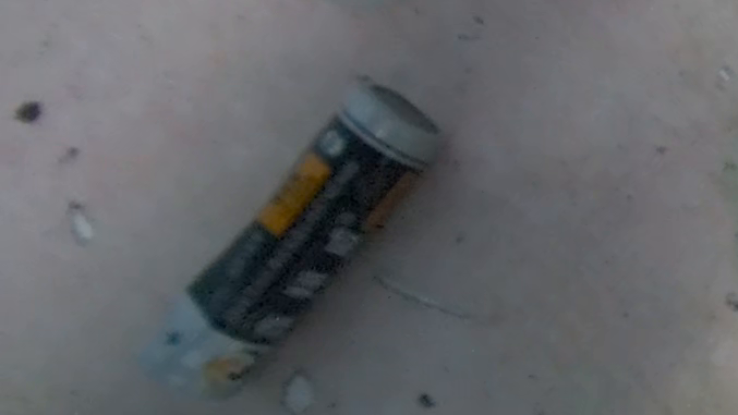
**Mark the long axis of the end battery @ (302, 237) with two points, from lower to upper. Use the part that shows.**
(181, 390) and (410, 101)

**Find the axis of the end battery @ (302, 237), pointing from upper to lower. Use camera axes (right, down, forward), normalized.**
x=-0.53, y=0.77, z=0.37

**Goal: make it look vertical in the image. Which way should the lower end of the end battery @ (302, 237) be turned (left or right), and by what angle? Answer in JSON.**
{"turn": "right", "degrees": 38}

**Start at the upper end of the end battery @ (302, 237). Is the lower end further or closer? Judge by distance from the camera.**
further

